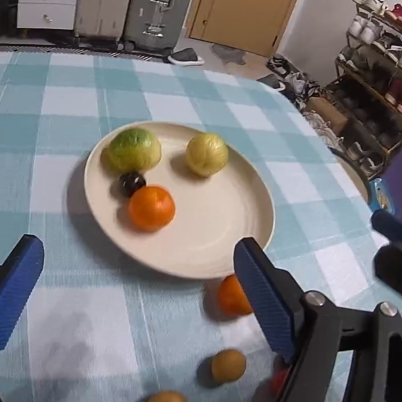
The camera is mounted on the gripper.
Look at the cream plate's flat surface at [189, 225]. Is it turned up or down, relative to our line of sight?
Up
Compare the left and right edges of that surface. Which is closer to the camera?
Left
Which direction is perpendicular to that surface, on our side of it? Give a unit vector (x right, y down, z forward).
(0.37, -0.60, -0.71)
